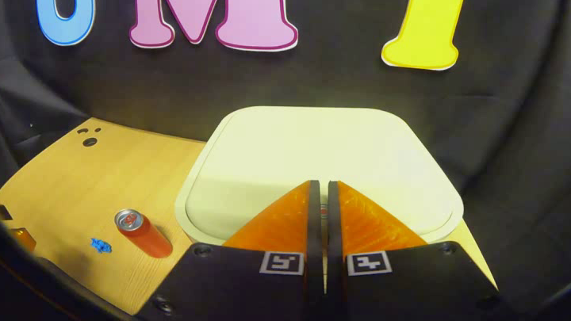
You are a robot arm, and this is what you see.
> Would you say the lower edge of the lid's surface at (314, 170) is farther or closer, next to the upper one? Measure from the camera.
closer
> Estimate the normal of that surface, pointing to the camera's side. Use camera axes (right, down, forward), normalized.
x=-0.01, y=-0.77, z=-0.63
